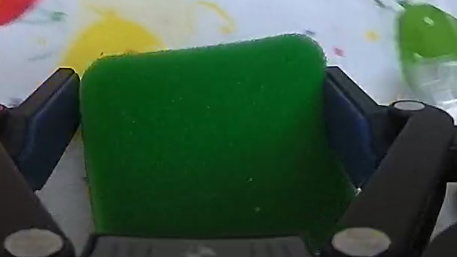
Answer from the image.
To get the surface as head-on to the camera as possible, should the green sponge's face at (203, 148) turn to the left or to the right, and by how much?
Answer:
Turn it left by 3 degrees
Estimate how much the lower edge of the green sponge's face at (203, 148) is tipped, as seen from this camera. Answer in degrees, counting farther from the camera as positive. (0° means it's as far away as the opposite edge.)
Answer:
-1
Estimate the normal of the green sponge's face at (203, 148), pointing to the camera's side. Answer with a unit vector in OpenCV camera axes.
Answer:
[0.10, -0.05, -0.99]
